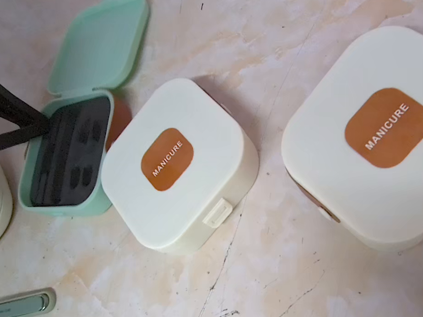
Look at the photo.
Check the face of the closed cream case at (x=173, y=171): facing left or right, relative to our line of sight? Left.
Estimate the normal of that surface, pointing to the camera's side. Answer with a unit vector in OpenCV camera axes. x=-0.50, y=-0.44, z=-0.75
